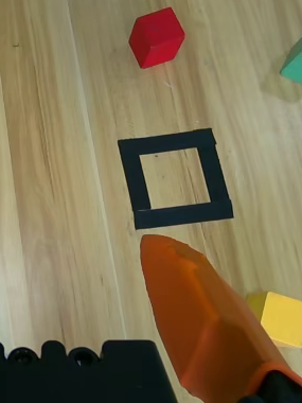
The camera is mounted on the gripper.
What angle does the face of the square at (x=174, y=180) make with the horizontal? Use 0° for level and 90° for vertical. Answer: 0 degrees
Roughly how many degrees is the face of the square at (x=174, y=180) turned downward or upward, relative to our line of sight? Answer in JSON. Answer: {"direction": "up", "degrees": 20}
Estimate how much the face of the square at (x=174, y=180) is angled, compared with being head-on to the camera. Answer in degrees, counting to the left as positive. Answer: -18
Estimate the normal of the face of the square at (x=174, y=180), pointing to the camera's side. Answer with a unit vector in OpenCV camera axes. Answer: [0.25, -0.29, -0.93]
